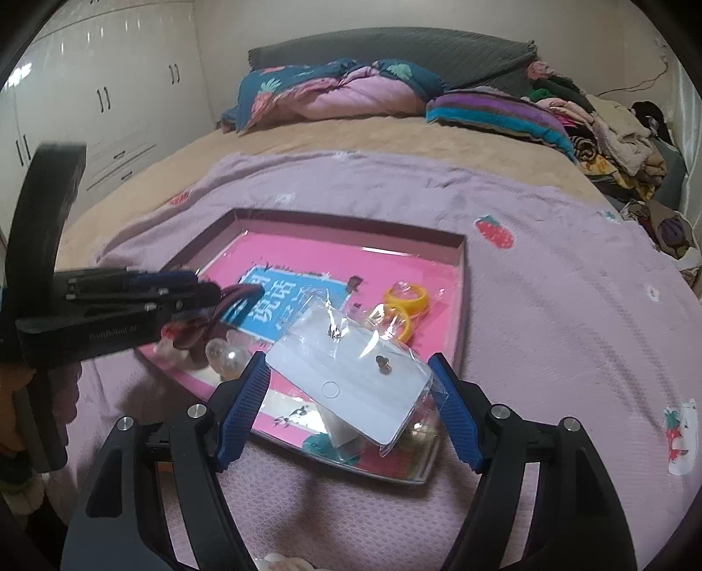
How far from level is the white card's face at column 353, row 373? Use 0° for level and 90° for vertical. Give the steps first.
Normal (right, down, forward): (0.04, -0.58, -0.82)
Up: (-0.08, -0.72, -0.69)
Result: 13°
